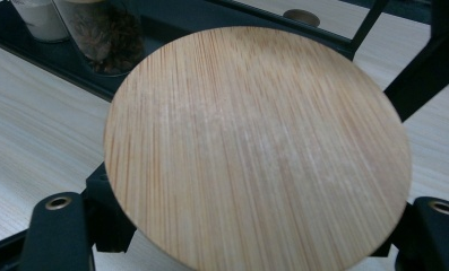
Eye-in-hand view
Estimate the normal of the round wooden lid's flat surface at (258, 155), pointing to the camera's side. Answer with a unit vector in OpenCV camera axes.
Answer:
[0.05, -0.51, -0.86]
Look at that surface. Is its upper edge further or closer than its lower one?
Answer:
further
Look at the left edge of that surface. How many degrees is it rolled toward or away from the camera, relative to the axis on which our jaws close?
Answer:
away by 1 degree
